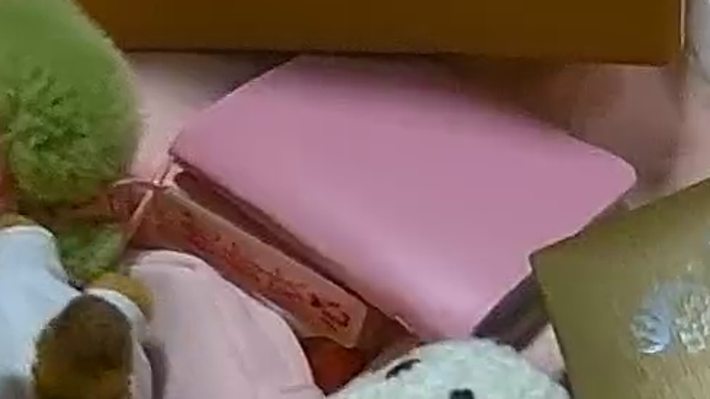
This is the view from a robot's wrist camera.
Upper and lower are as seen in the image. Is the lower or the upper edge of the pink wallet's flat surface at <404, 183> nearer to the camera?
lower
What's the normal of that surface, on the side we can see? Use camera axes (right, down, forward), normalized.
[-0.07, -0.74, -0.67]
